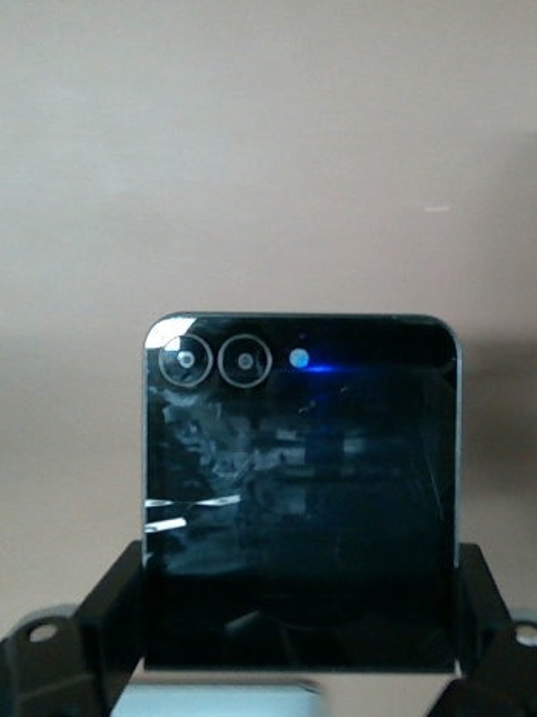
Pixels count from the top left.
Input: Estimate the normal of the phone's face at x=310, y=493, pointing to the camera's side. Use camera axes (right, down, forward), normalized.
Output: x=-0.14, y=0.00, z=-0.99
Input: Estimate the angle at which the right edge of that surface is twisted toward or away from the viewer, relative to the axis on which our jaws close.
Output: toward by 1 degree
